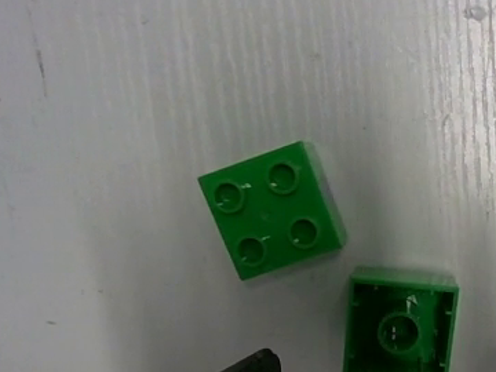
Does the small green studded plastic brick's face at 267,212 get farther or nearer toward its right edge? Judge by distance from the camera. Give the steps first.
Normal (right, down, forward): [-0.26, 0.03, -0.97]
Result: nearer
